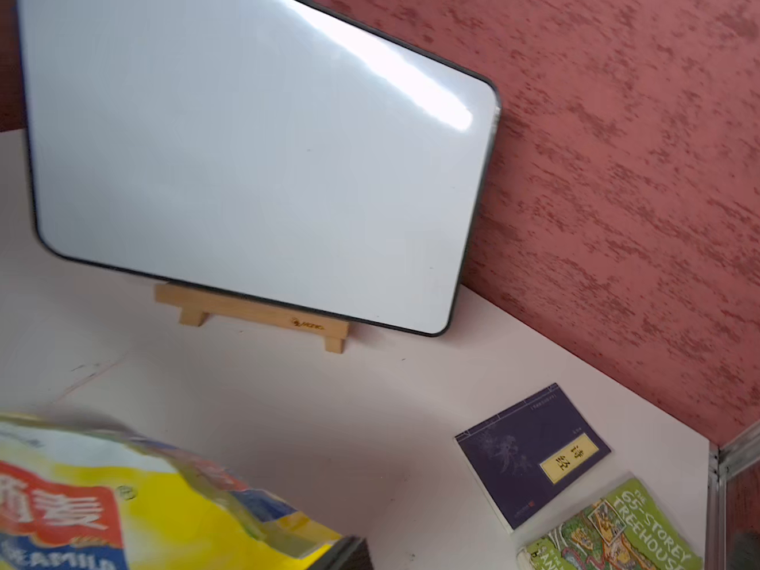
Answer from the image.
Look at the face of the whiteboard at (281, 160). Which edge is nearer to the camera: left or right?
the right edge

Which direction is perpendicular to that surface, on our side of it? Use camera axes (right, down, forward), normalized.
(-0.14, 0.27, -0.95)

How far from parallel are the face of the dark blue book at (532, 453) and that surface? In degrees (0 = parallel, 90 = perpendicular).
66°

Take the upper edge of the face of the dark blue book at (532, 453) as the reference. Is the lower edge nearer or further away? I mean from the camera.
nearer

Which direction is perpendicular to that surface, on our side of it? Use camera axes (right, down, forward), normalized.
(0.07, -0.75, -0.66)

